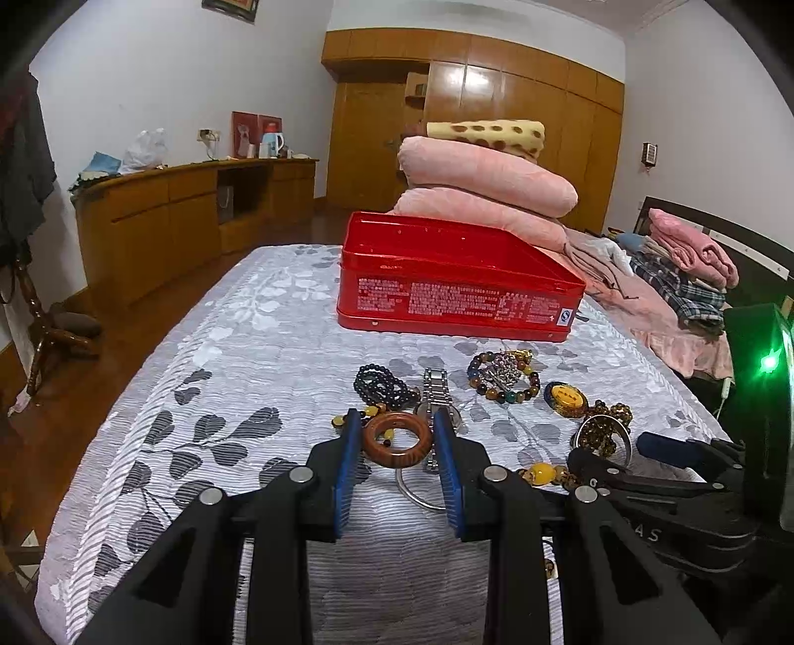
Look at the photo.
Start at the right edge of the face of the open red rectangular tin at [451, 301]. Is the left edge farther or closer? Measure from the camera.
closer

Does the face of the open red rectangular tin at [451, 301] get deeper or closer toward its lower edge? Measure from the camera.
deeper

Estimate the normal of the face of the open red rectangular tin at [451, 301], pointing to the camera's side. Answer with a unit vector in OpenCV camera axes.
(0.09, 0.48, -0.87)

